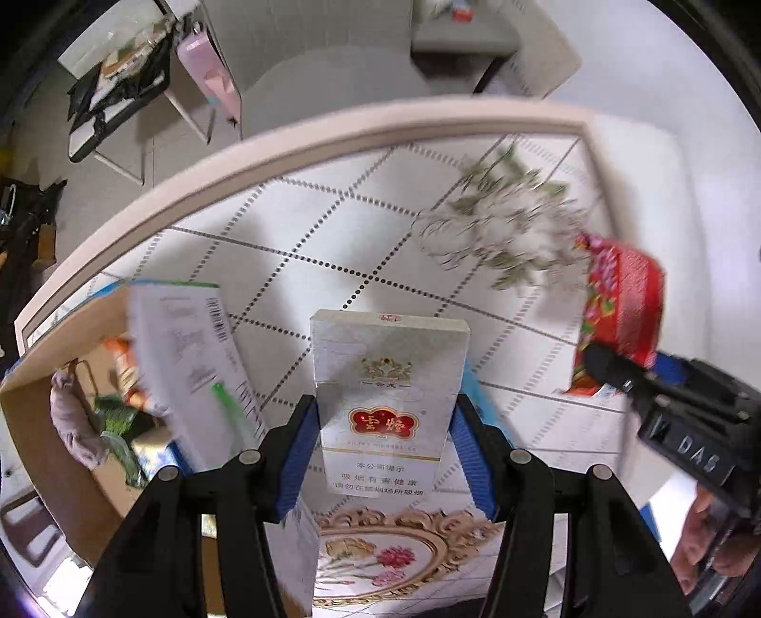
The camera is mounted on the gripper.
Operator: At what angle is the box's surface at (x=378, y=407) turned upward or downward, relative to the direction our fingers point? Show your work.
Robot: Normal (right, down, forward): (-0.10, 0.33, -0.94)
Fingers: (-0.01, -0.22, 0.98)
Result: downward by 7 degrees
